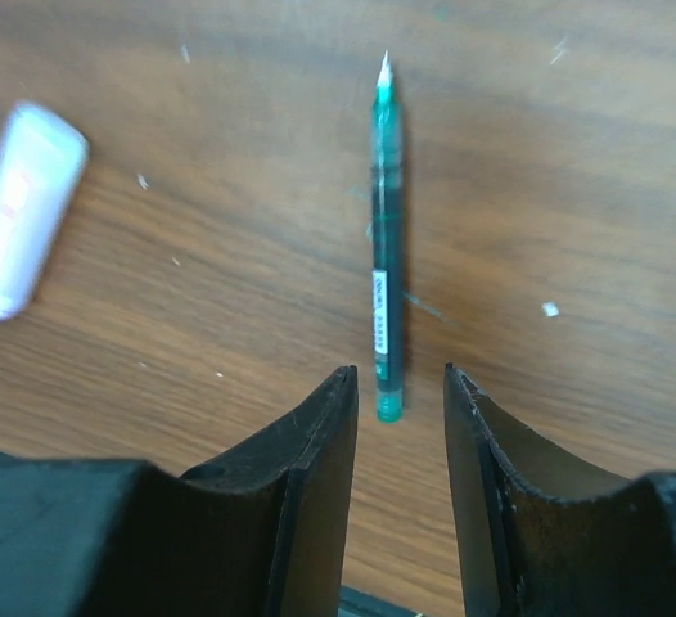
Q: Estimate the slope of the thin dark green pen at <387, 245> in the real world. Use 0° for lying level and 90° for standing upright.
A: 2°.
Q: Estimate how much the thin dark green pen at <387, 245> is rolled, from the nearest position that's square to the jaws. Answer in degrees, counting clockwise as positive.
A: 1
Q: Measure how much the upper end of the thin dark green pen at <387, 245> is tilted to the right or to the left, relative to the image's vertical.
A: 0°.
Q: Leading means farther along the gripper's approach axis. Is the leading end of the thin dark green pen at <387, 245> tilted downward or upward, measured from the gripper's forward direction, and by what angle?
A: 60° upward.
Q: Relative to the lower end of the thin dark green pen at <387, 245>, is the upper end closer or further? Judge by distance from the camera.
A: Closer.
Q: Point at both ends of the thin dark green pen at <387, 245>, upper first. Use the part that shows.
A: <388, 53> and <387, 422>
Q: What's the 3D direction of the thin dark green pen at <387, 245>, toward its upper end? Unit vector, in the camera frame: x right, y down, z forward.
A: [-0.03, -0.95, -0.32]
